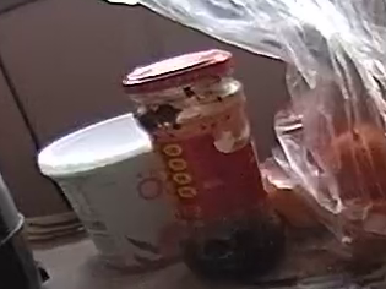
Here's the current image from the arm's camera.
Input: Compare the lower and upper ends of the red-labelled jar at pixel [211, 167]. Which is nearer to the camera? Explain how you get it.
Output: Ends: lower [239, 280]; upper [179, 55]
Axis, upper to lower (right, down, forward): [0.24, 0.94, 0.24]
Result: The upper end
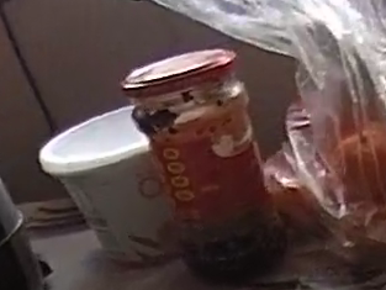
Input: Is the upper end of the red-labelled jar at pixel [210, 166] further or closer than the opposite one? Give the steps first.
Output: Ends: upper [180, 54]; lower [236, 280]
Axis, lower to upper (right, down, forward): [-0.22, -0.93, -0.28]
Result: Closer
